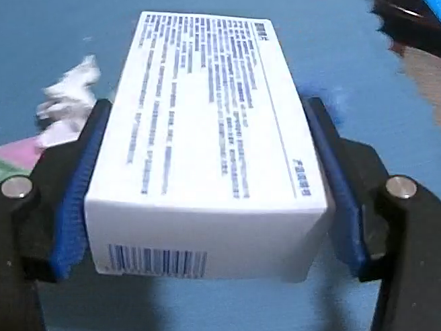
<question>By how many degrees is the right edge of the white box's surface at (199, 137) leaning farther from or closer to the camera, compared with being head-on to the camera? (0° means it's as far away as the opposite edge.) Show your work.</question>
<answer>Normal (right, down, forward): (0.09, -0.71, -0.70)
Result: 5° farther</answer>
